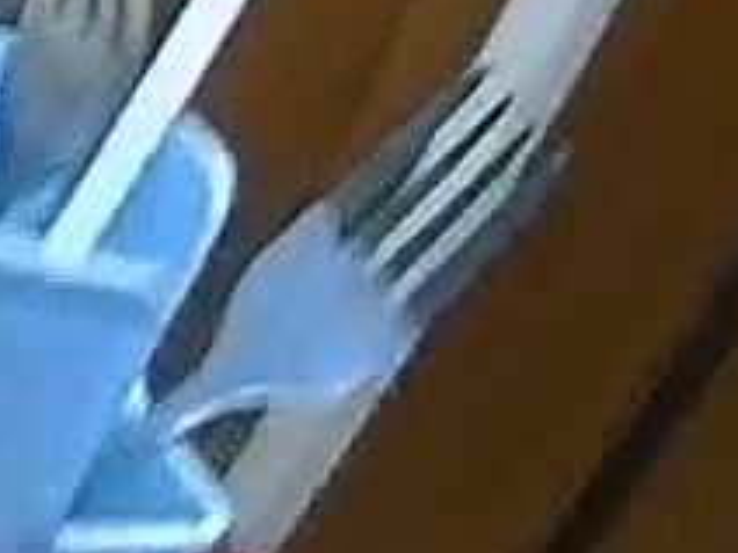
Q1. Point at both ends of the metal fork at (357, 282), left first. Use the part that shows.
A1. (169, 437) and (540, 124)

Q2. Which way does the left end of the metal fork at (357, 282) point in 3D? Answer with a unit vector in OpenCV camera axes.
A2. (-0.74, 0.58, 0.35)

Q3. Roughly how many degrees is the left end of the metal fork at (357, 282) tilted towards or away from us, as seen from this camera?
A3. Away by 21 degrees.

